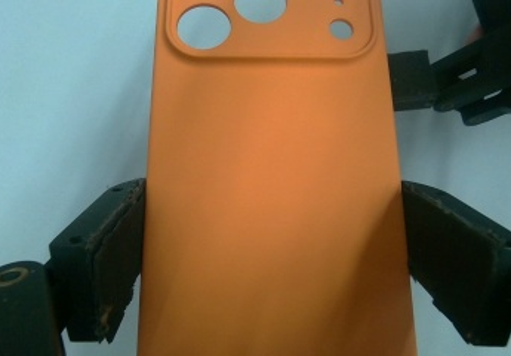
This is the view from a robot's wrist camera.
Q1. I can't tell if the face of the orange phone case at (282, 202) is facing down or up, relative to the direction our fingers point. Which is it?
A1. Up.

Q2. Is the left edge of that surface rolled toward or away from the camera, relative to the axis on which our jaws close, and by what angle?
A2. Toward the camera by 2°.

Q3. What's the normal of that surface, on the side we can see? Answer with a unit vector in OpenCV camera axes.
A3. x=0.07, y=-0.14, z=-0.99

